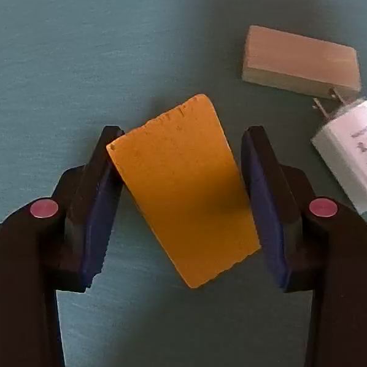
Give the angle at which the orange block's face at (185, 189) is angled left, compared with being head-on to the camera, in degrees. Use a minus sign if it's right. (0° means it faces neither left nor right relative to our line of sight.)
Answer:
-20
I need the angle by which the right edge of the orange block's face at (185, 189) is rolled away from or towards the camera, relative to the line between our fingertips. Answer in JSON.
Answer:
{"direction": "away", "degrees": 17}
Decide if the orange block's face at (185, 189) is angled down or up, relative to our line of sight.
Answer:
Down
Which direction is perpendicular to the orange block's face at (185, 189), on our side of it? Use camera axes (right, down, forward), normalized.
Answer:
x=0.30, y=0.44, z=-0.84
